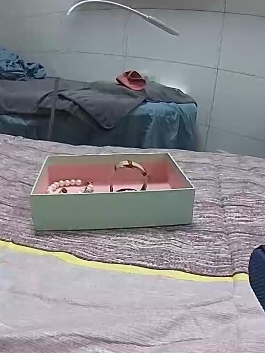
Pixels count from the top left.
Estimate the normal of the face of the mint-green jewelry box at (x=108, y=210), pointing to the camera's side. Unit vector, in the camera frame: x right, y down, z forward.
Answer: (0.12, 0.36, -0.93)
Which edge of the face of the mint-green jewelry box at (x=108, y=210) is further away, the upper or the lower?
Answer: Lower.
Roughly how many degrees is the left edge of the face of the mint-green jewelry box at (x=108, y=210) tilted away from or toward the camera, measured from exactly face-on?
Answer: 3° toward.
